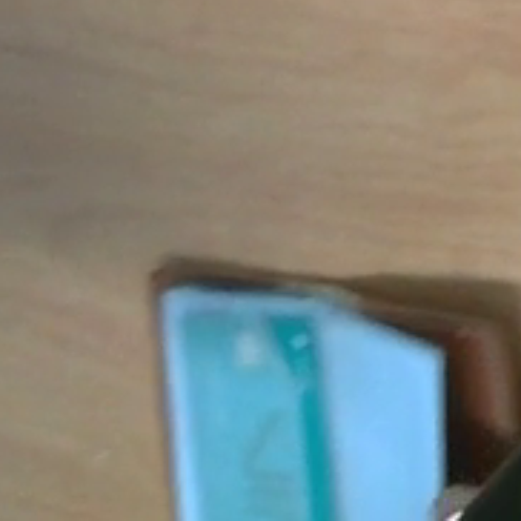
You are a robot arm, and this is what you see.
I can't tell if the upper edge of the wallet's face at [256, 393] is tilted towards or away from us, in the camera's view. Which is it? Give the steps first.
Normal (right, down, forward): x=-0.68, y=0.31, z=-0.66
Result: towards

